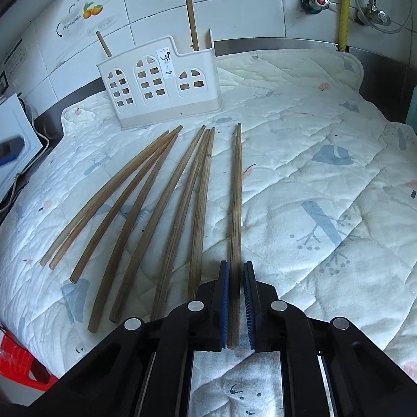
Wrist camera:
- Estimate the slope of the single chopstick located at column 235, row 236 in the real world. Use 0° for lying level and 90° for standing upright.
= 0 degrees.
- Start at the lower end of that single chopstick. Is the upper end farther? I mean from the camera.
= Yes.
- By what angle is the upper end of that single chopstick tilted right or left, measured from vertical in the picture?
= 1 degree right.
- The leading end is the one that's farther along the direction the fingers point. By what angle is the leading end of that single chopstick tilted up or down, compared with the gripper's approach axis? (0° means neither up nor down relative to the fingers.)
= 37 degrees up.
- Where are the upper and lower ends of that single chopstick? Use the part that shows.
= column 237, row 123 and column 233, row 347
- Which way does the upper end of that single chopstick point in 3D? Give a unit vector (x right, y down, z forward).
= x=0.10, y=-0.76, z=0.64
